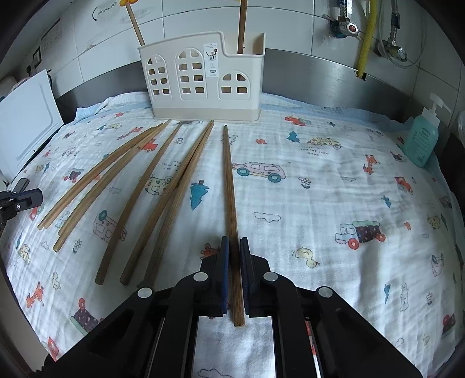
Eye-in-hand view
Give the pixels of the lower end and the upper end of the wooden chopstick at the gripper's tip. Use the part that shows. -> <239, 326> and <225, 125>
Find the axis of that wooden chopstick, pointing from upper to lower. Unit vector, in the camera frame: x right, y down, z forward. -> [0.06, 0.74, -0.67]
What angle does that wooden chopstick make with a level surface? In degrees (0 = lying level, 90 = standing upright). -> 0°
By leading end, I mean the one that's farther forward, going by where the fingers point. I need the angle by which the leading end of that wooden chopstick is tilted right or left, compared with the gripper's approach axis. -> 4° left
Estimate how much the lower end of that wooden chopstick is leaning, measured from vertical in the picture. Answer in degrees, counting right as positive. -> 4
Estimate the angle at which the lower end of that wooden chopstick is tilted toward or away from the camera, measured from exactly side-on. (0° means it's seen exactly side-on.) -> 43° toward the camera
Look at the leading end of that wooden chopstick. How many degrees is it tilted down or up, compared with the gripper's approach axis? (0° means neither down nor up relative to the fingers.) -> 36° up
